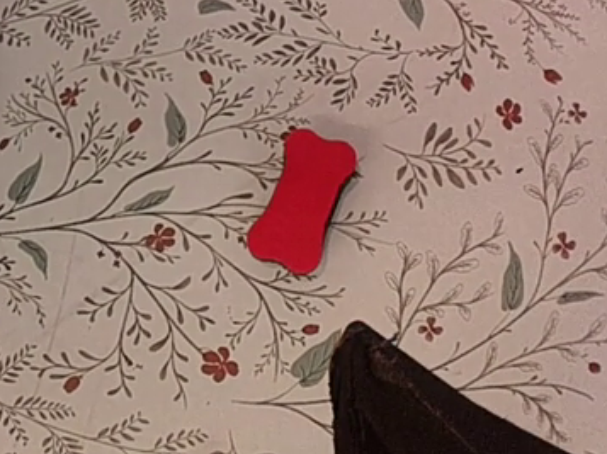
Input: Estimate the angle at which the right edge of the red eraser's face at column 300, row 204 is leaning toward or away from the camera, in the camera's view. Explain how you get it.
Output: Normal (right, down, forward): (0.03, -0.16, -0.99)
Result: 1 degree away
